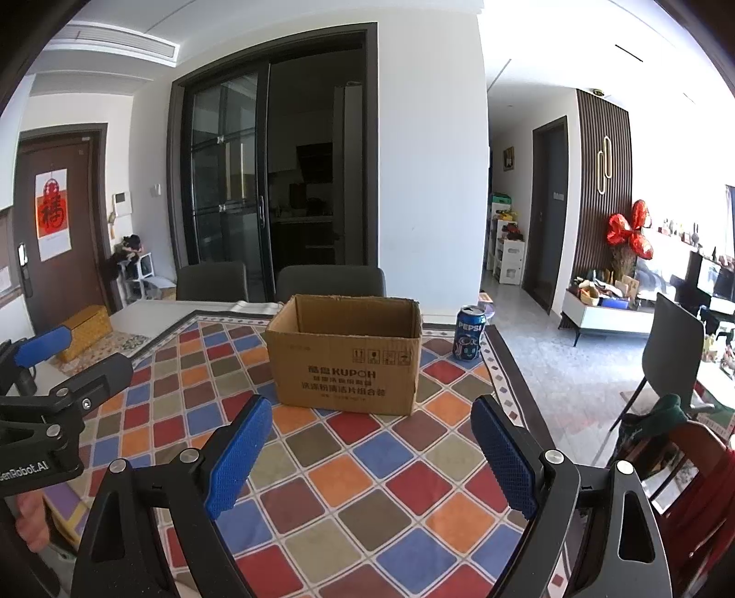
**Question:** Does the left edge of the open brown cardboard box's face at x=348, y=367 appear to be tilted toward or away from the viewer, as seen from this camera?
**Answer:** away

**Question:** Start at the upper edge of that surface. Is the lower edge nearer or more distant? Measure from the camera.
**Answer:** more distant

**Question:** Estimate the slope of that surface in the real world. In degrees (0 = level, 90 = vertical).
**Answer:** 87°

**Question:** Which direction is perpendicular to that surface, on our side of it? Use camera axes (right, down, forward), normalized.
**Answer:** x=-0.13, y=0.39, z=-0.91

